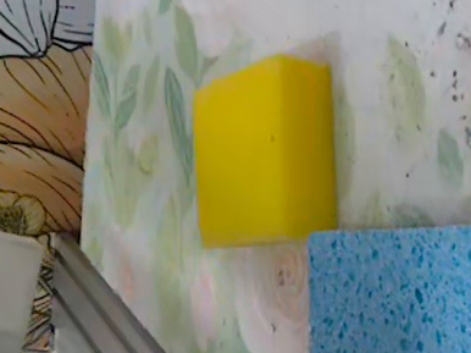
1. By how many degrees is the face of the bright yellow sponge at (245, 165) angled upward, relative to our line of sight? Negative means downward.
2
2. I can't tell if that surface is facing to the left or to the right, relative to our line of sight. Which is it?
left
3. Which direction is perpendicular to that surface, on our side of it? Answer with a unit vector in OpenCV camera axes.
[-0.90, -0.01, -0.44]
